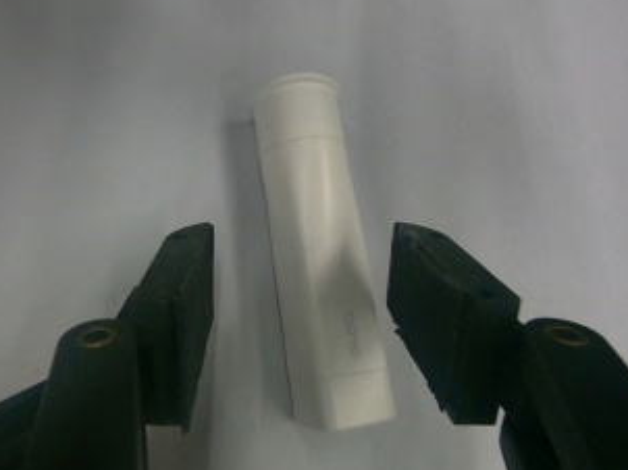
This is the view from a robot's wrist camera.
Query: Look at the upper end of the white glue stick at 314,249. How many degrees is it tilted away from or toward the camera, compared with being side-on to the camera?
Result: away by 14°
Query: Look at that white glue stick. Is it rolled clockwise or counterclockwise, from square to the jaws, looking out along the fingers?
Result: counterclockwise
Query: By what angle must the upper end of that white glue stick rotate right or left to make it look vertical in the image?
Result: turn it right by 9°
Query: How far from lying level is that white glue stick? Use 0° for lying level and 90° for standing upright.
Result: 2°
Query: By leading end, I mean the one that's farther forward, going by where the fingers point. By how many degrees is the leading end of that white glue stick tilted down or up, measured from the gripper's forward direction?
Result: up by 57°
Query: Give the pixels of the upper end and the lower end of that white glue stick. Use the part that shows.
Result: 287,76 and 342,429
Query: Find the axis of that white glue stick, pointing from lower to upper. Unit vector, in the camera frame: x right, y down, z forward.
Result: (-0.15, -0.96, 0.23)
